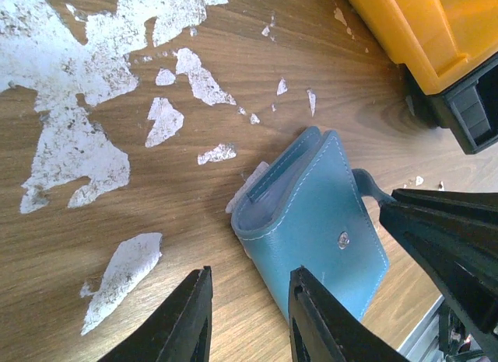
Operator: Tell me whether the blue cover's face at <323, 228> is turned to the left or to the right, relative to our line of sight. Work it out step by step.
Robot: Normal (right, down, forward): (0.68, 0.08, -0.73)
Result: Right.
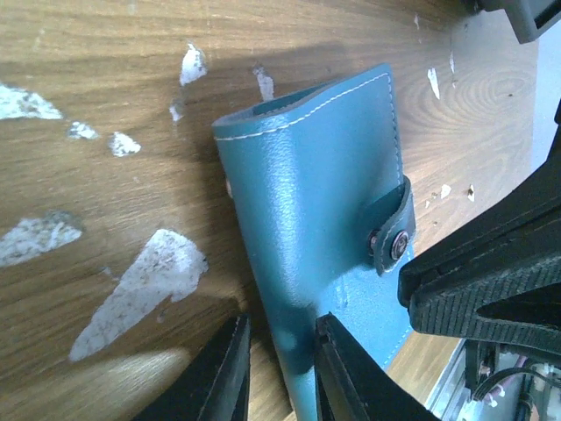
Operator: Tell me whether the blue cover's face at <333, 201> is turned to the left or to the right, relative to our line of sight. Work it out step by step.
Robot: Normal (right, down, forward): (0.76, 0.11, -0.63)
Result: Right.
